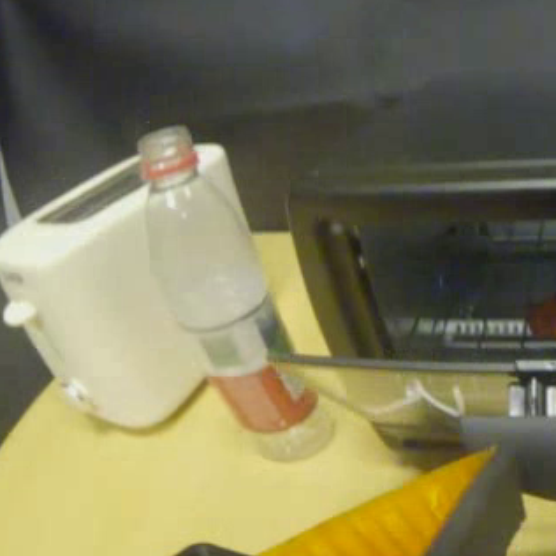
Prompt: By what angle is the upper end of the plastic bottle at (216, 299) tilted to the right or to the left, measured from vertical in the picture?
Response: 23 deg left.

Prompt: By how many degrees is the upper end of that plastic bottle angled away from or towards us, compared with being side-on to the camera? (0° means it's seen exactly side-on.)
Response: 22 deg towards.

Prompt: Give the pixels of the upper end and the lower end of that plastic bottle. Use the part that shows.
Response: (163, 128) and (302, 458)

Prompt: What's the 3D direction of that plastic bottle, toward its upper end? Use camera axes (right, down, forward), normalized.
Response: x=-0.30, y=-0.89, z=-0.33

